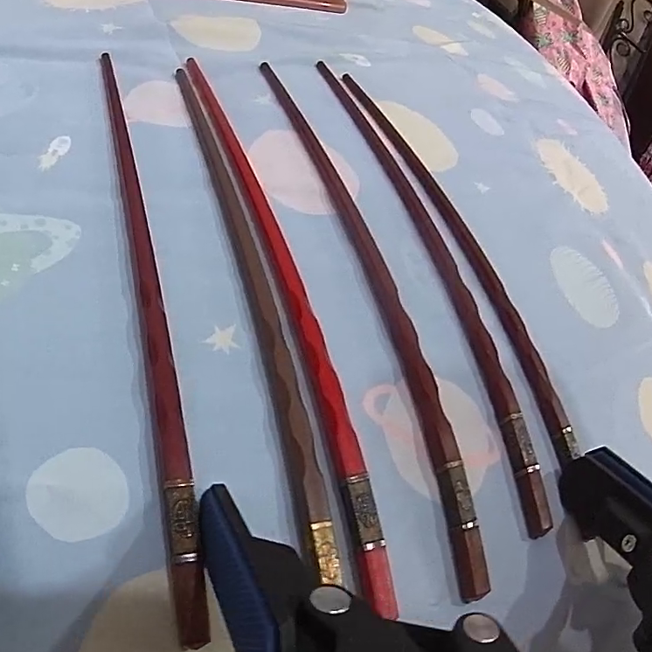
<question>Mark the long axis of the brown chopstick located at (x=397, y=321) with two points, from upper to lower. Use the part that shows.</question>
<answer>(x=262, y=64) and (x=476, y=599)</answer>
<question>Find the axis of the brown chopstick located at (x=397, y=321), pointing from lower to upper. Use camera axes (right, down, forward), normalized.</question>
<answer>x=-0.30, y=-0.83, z=0.47</answer>
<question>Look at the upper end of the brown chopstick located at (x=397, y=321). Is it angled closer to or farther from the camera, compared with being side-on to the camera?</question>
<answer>farther</answer>
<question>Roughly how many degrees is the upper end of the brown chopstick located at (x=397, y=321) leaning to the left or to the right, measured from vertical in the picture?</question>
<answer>22 degrees left</answer>
